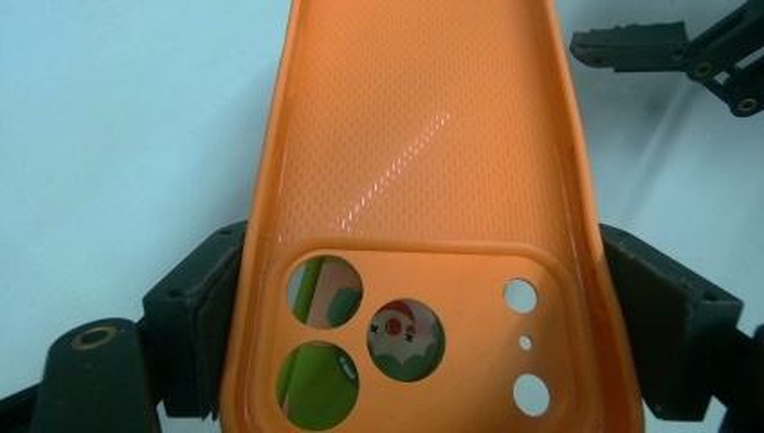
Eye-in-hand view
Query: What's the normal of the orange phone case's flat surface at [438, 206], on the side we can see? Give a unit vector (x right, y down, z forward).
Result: (0.04, -0.40, -0.92)
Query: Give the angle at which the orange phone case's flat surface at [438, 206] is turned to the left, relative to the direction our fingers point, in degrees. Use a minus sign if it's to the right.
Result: -3
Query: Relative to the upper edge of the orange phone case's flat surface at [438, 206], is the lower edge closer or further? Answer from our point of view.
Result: closer
